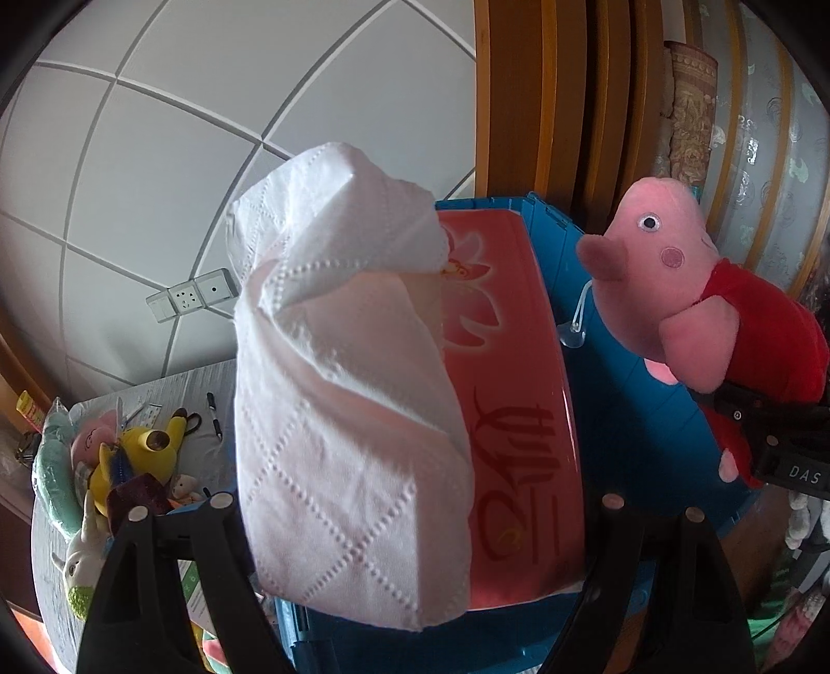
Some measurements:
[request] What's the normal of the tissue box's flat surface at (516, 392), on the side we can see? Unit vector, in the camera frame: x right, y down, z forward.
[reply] (-0.11, -0.51, -0.85)
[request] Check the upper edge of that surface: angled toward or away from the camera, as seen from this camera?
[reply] Away from the camera.
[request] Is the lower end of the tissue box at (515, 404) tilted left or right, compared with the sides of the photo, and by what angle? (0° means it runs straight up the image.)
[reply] Right by 8 degrees.
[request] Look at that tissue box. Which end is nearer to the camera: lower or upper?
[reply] The lower end.
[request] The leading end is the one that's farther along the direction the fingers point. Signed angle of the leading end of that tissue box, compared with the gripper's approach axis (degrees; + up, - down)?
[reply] 47
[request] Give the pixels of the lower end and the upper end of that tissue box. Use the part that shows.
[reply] (529, 605) and (475, 203)
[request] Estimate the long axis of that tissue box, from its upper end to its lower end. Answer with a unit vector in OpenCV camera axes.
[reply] (0.02, 0.86, -0.51)
